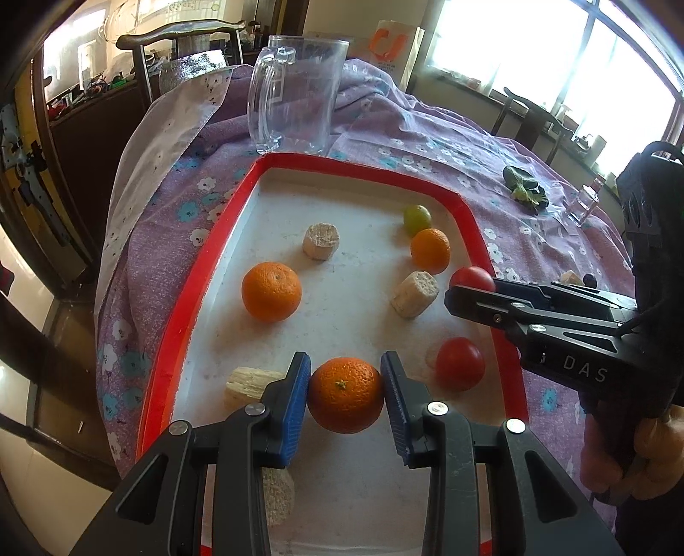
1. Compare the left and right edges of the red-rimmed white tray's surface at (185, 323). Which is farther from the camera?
Right.
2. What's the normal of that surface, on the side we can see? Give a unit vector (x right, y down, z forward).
x=1.00, y=0.02, z=-0.08
